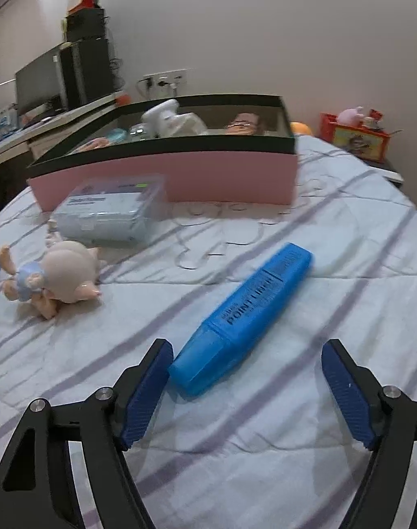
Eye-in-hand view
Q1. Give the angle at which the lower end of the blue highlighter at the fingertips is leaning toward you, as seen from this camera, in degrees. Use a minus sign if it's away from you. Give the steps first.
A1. Ends: lower (179,387); upper (305,249)
Axis, upper to lower (right, down, forward): [-0.68, 0.56, -0.48]
Result: 30

